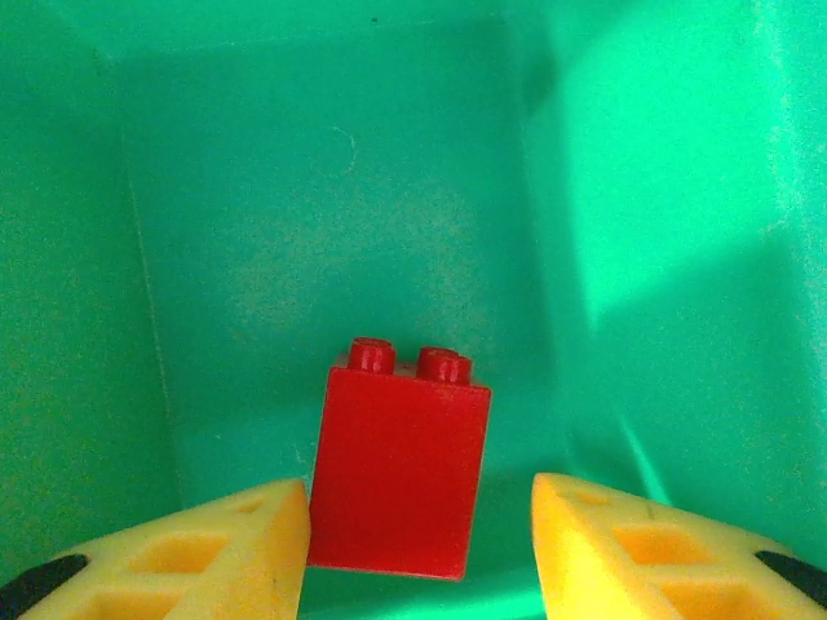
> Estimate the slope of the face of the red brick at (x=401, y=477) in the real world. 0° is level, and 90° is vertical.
1°
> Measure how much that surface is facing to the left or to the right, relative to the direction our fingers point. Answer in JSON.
{"direction": "right", "degrees": 5}
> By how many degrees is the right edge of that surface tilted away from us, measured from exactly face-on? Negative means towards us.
3
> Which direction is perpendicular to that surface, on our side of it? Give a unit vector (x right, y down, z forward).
(0.08, 0.01, -1.00)
